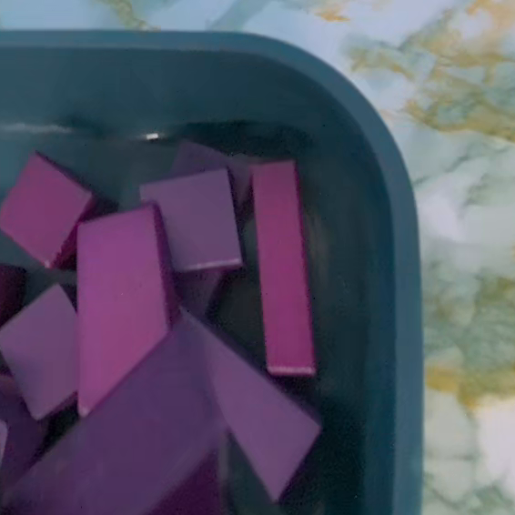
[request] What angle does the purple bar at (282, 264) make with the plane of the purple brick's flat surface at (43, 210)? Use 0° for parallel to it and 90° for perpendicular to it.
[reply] 1 deg
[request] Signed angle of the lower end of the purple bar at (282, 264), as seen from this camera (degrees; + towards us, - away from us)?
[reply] 4
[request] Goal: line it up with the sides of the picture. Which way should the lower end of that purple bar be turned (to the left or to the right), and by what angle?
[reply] Turn it 5 deg left
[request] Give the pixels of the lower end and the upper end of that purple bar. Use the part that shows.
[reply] (293, 375) and (273, 161)
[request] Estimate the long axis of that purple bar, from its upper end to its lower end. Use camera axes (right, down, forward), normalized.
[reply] [0.06, 0.99, -0.09]
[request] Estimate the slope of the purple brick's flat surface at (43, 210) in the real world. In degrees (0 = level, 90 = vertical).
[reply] 1 deg
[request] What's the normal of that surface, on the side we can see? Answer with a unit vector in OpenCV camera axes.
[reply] [-0.06, -0.07, -1.00]
